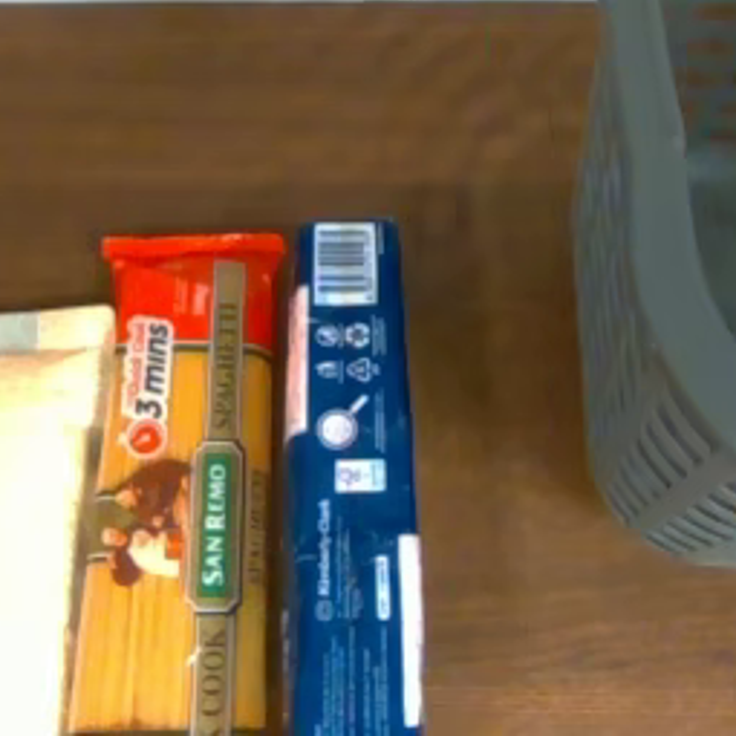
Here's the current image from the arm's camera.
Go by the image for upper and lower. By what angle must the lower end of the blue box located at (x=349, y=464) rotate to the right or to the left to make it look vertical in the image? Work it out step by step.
Ends: lower (x=354, y=735); upper (x=344, y=223)
Result: turn it to the left by 1 degree
